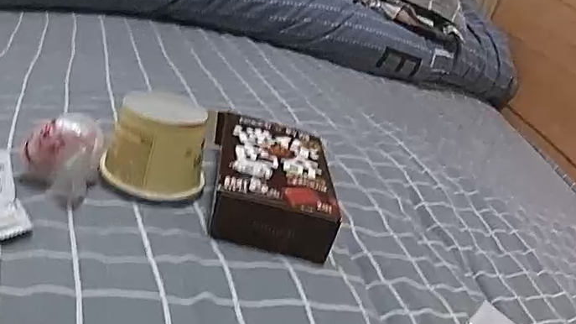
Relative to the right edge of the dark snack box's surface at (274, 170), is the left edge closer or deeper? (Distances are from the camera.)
closer
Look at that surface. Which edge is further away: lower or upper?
the upper edge
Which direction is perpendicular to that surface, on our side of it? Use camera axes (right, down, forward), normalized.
(0.29, -0.86, -0.42)
